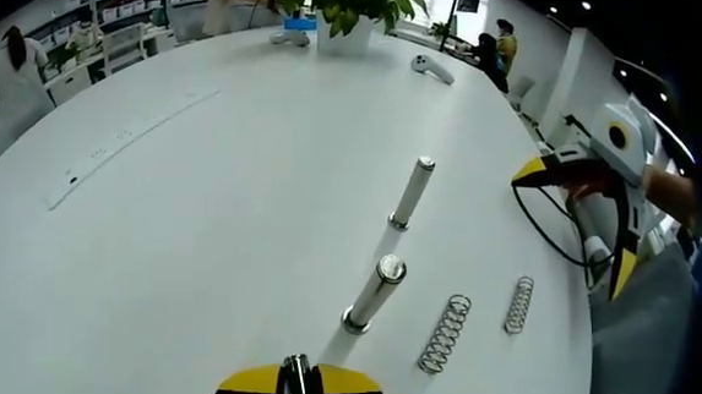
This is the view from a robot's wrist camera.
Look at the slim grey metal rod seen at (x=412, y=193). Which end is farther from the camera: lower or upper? the lower end
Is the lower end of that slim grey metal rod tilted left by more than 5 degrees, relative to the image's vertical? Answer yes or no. yes
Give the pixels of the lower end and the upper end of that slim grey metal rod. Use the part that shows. (x=395, y=228) and (x=428, y=157)
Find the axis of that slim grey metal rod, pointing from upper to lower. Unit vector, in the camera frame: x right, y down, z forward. [-0.19, 0.72, 0.67]
